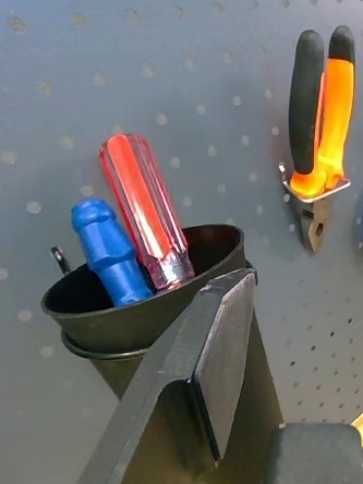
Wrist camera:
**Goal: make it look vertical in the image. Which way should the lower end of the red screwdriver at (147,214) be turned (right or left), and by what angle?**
turn it 22 degrees left

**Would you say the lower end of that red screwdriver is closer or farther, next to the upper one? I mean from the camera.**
closer

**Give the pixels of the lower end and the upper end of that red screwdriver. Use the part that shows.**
(178,287) and (115,134)

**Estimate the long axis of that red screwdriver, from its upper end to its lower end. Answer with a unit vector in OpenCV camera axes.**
(0.35, 0.93, -0.09)

